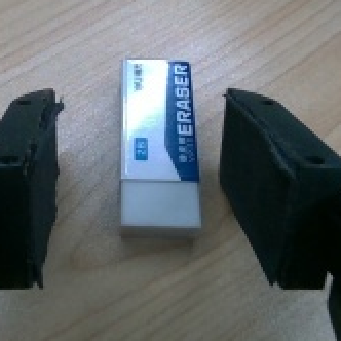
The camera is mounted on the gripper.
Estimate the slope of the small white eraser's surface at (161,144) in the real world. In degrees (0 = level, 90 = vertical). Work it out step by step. Normal (right, down, forward): x=0.13, y=-0.35, z=-0.93
Up: x=0.14, y=-0.37, z=-0.92
Result: 2°
